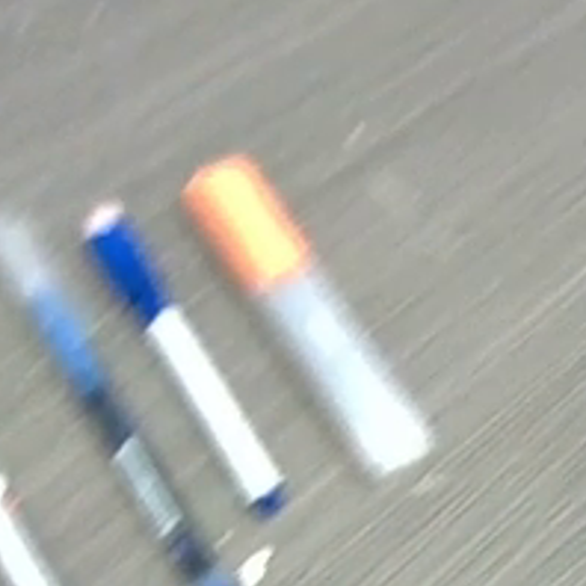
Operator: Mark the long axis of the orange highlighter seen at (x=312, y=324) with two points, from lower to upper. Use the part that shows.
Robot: (x=409, y=466) and (x=205, y=166)
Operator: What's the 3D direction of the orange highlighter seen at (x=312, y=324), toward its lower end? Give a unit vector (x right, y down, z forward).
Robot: x=0.50, y=0.77, z=-0.39
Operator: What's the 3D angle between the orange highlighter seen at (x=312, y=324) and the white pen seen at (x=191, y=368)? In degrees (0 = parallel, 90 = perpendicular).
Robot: 2 degrees
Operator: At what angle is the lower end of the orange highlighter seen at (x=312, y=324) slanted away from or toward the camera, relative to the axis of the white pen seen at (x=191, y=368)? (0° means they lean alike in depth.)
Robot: 1 degree away
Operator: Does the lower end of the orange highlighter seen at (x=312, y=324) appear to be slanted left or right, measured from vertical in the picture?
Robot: Right
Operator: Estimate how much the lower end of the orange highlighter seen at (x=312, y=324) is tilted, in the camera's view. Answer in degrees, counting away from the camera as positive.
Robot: -22
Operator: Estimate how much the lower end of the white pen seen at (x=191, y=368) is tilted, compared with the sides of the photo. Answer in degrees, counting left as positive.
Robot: -32
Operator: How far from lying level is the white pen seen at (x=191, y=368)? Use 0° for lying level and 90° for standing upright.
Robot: 2 degrees
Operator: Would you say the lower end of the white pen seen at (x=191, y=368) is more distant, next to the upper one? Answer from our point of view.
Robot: No
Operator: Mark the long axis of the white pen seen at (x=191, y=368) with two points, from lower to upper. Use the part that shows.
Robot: (x=280, y=511) and (x=92, y=210)
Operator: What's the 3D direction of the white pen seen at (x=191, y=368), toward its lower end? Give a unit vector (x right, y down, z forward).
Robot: x=0.47, y=0.79, z=-0.40
